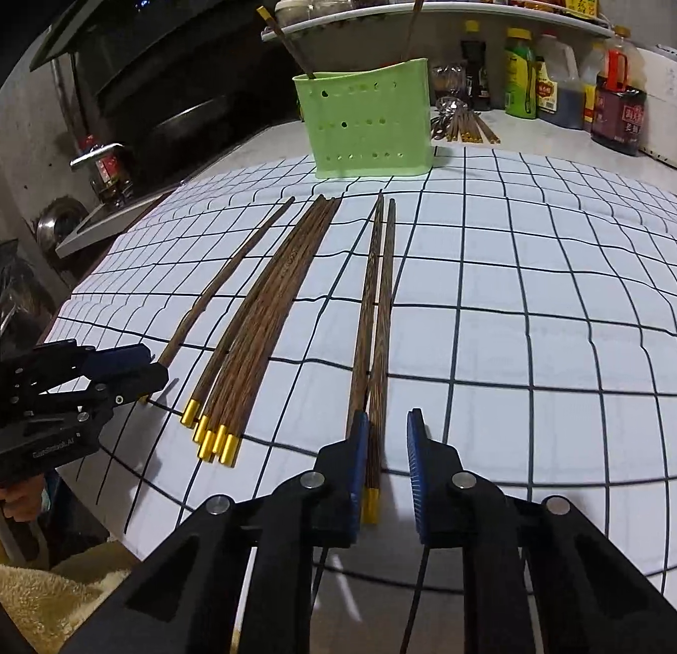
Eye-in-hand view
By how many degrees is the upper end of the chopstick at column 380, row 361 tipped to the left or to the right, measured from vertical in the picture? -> right by 4 deg
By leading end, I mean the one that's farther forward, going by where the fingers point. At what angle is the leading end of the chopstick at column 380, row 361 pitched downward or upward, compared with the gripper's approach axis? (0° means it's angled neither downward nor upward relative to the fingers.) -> up by 37 deg
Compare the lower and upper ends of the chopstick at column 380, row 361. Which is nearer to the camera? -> lower
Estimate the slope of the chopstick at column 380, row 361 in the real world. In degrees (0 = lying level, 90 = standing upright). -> 1 deg
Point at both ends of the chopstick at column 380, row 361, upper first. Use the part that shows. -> column 392, row 198 and column 370, row 523
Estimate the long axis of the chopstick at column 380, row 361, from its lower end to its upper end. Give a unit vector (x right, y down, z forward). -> (0.14, -0.75, 0.64)
